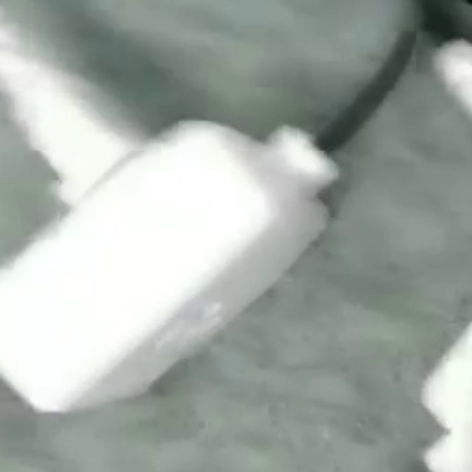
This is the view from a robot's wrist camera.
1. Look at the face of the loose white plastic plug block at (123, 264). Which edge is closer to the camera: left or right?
the right edge
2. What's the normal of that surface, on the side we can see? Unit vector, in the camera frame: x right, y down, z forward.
x=-0.36, y=-0.02, z=-0.93
